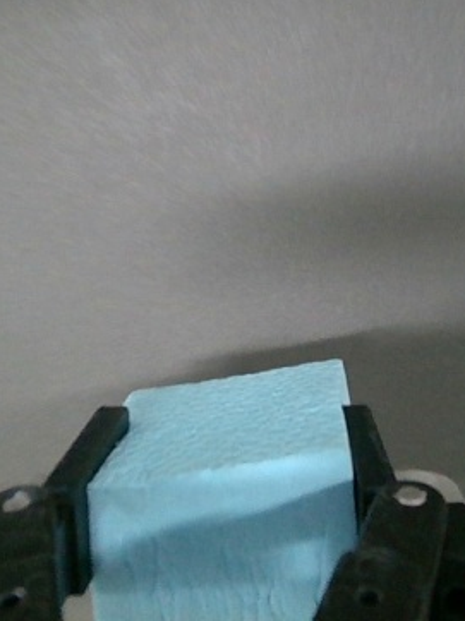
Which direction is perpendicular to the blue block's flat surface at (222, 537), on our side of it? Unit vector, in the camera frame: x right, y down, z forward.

[-0.01, 0.19, -0.98]

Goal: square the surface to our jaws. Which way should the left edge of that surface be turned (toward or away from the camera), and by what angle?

turn it 3° away from the camera

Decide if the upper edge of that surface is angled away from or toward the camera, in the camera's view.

toward

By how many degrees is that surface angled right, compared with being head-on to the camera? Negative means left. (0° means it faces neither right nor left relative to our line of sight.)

-1

